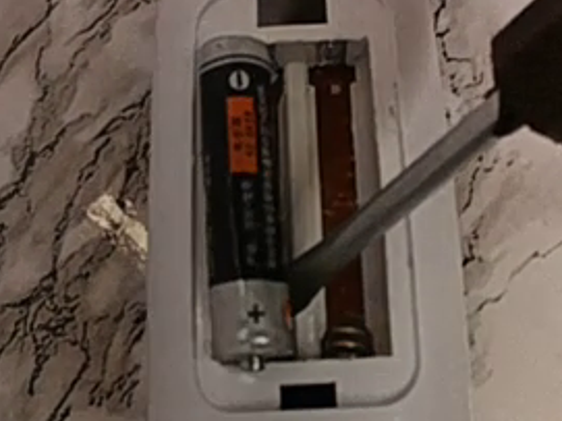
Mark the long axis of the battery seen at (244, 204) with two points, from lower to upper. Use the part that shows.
(253, 370) and (237, 37)

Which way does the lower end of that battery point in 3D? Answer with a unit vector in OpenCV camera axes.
[0.06, 0.95, -0.30]

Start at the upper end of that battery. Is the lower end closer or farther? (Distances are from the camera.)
Closer.

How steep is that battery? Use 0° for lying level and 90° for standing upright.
1 degree.

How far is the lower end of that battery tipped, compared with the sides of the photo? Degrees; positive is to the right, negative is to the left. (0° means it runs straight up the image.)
3

